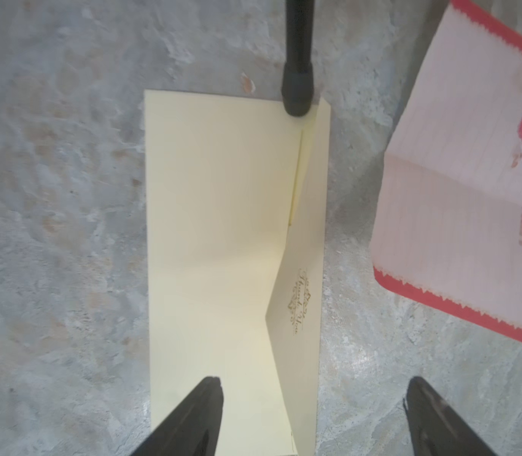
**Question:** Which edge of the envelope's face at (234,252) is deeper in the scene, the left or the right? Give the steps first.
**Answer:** Normal (right, down, forward): x=-0.11, y=0.05, z=-0.99
Result: the left edge

